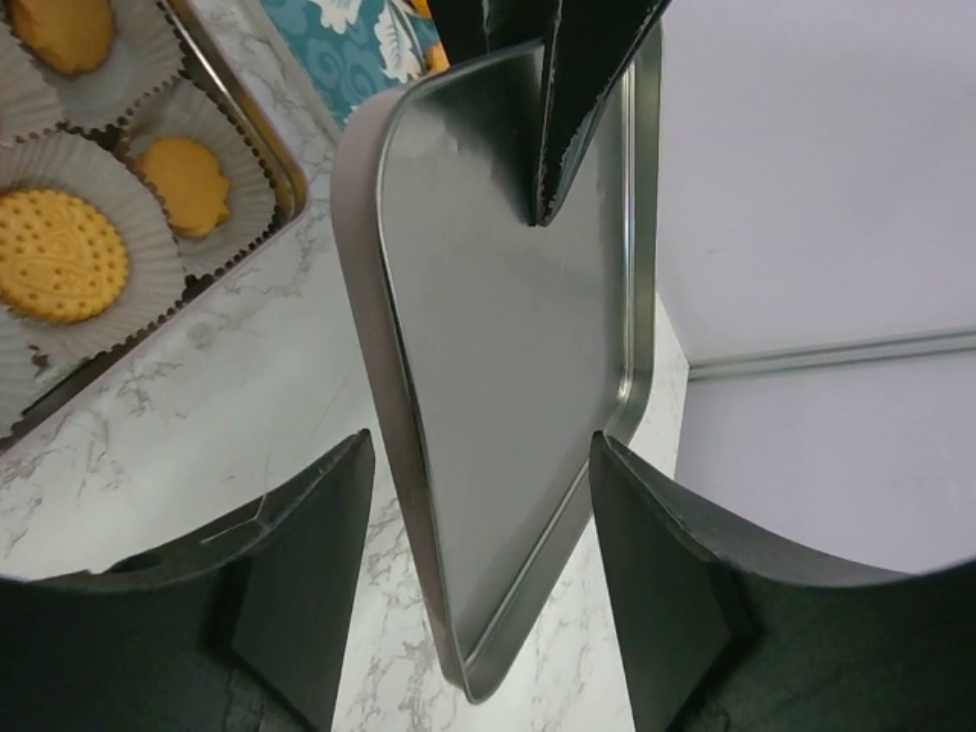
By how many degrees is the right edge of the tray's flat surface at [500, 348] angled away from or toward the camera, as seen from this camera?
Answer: away from the camera by 65 deg
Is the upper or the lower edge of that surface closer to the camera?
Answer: the upper edge
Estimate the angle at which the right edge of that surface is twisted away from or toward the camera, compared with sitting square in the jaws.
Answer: away from the camera by 61 deg
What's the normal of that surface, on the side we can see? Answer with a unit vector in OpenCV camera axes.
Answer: (0.88, 0.19, -0.43)
